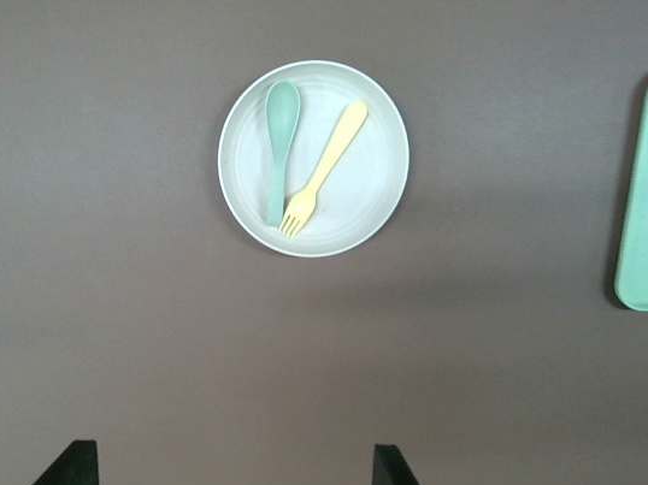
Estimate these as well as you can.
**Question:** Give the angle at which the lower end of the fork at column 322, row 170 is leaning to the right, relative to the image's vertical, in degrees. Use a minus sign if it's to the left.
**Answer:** -31

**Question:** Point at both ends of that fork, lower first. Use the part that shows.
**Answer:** column 284, row 234 and column 363, row 101

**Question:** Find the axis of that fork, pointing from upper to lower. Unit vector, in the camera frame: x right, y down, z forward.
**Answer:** [-0.52, 0.86, 0.03]

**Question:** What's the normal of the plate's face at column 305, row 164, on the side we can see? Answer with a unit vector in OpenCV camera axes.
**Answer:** [0.10, 0.11, -0.99]

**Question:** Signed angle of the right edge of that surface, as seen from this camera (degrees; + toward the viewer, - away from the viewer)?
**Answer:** -4

